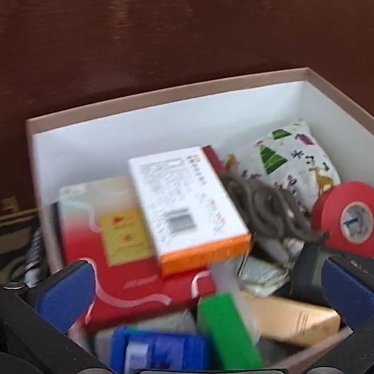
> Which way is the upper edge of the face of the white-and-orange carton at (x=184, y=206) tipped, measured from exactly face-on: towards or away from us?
Away
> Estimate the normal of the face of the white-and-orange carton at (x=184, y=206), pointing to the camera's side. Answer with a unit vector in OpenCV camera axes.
(0.01, -0.73, -0.69)
